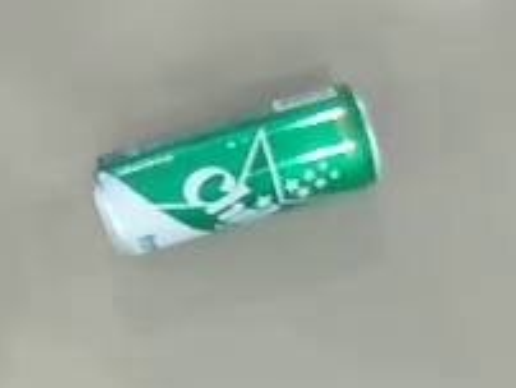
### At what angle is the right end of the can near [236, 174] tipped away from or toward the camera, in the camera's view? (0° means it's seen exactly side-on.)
away from the camera by 2 degrees

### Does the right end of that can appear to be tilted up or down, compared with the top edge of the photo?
up

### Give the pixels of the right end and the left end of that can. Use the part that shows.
[373, 133] and [101, 218]

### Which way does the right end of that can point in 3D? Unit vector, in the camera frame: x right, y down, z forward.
x=0.95, y=-0.30, z=0.04

